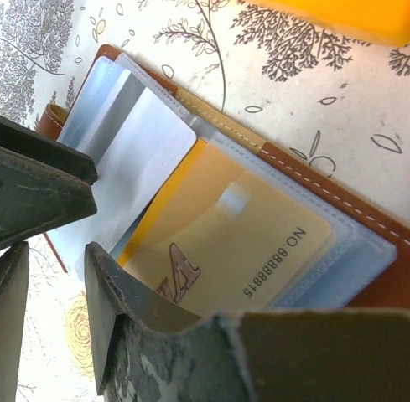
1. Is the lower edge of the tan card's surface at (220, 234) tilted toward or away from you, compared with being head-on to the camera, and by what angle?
Toward by 2°.
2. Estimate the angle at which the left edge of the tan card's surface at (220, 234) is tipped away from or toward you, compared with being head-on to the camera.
Away by 29°.
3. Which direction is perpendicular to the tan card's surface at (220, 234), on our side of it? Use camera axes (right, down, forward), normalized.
[-0.52, -0.10, -0.85]
